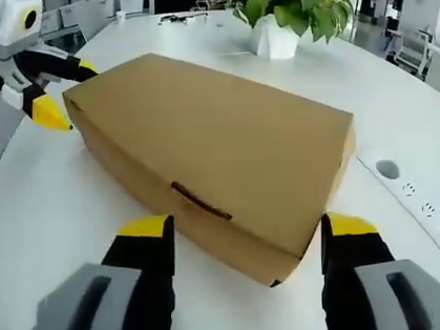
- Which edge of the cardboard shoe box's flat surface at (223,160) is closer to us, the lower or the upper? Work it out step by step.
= Normal (right, down, forward): x=-0.03, y=-0.69, z=-0.73
Result: lower
